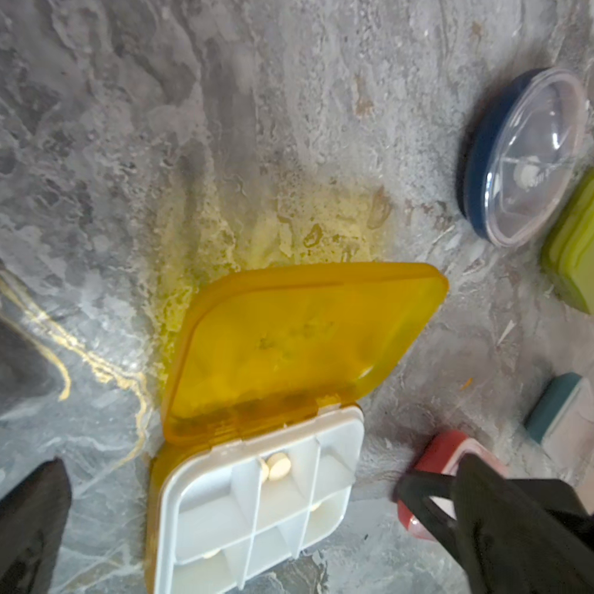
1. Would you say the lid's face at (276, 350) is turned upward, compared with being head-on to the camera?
no
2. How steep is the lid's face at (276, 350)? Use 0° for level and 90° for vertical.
8°
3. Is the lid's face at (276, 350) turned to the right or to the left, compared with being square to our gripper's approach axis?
right
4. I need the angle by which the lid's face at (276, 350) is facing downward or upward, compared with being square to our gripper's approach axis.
down by 2°
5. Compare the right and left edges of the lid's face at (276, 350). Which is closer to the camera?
left
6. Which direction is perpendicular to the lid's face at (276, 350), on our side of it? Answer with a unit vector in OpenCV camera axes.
(0.48, 0.52, -0.71)
